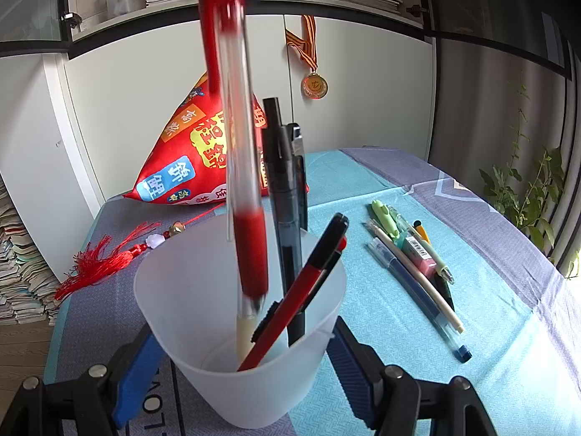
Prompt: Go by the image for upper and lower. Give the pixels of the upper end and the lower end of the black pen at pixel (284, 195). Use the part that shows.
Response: (269, 98) and (294, 293)

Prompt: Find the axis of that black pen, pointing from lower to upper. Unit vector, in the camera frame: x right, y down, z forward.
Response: x=-0.10, y=-0.92, z=-0.38

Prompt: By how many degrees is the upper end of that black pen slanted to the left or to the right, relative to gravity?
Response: 6 deg left

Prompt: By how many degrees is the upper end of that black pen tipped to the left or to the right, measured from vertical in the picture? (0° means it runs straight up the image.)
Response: 8 deg left

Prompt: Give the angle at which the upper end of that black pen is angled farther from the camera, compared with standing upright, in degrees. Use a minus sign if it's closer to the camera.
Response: 11

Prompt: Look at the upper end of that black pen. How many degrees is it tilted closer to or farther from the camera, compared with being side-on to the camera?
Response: 20 deg closer

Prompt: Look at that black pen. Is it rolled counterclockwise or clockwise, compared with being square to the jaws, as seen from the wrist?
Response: CCW

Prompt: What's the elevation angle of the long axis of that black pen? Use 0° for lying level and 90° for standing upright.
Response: 78 deg

